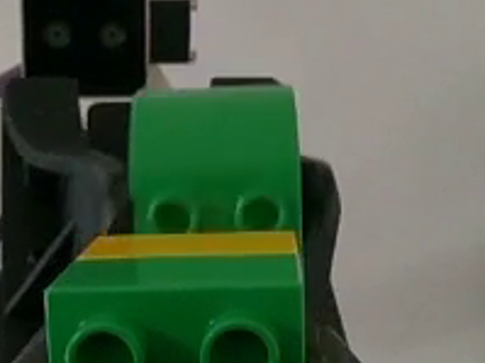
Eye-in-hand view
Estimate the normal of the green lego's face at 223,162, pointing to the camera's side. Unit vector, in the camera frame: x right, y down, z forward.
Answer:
x=-0.04, y=-0.33, z=-0.94
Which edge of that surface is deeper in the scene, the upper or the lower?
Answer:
The upper edge.
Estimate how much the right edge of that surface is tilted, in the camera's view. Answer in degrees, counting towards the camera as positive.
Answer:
4
